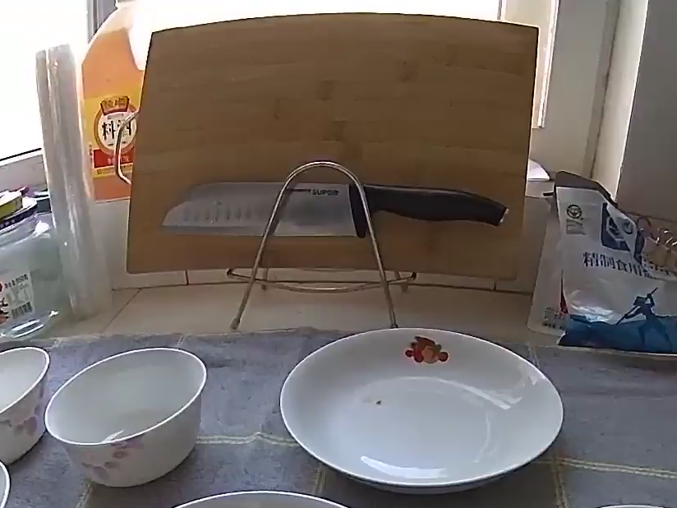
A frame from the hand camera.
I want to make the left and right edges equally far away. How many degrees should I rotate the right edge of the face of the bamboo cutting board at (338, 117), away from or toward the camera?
turn it 8° away from the camera
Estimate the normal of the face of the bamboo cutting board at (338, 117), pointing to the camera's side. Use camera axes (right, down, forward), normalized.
x=-0.13, y=-0.06, z=-0.99
